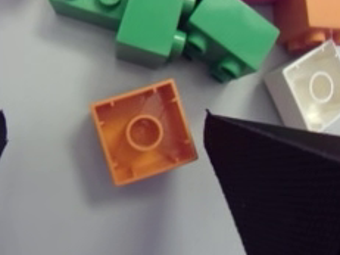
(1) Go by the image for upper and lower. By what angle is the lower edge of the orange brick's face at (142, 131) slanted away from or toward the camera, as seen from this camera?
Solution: Toward by 3°
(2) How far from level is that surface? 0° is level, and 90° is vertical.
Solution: 6°
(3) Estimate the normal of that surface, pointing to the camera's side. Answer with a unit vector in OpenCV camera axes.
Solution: [0.19, -0.07, -0.98]
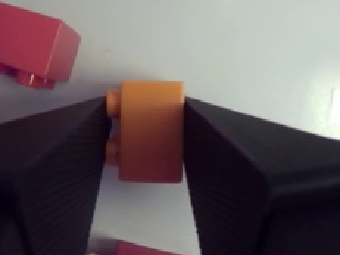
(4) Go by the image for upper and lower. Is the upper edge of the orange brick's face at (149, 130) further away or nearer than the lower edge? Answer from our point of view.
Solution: Nearer
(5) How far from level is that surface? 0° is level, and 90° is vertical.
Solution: 6°
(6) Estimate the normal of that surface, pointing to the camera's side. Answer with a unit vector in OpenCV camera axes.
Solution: [0.06, 0.21, -0.98]
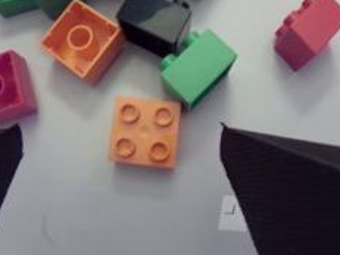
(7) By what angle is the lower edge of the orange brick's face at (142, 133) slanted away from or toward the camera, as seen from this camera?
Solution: Toward by 5°
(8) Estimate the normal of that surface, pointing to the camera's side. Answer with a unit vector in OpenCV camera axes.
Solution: [0.01, -0.11, -0.99]
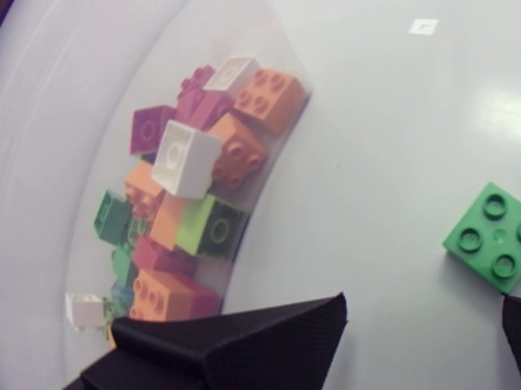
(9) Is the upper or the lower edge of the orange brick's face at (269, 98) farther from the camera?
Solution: Lower
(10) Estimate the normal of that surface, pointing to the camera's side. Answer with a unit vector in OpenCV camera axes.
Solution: [0.74, 0.25, -0.62]
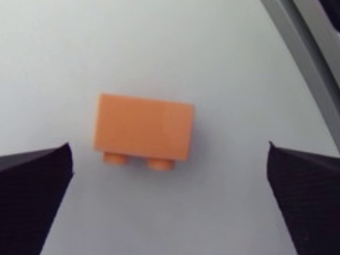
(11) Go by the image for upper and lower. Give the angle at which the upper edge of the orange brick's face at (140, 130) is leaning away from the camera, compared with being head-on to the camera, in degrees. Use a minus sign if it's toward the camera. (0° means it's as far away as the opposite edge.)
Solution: -5
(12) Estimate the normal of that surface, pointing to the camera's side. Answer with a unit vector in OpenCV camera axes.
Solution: [0.12, 0.07, -0.99]
